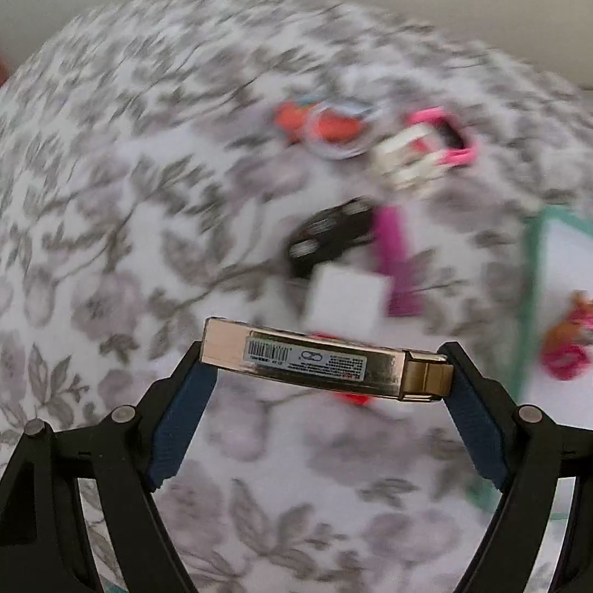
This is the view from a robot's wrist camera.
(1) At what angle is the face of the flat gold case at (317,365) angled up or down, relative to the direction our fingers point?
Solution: up by 27 degrees
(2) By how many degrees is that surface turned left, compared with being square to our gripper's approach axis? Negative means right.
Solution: 1
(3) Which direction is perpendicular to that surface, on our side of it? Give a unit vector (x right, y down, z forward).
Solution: (-0.08, -0.09, -0.99)
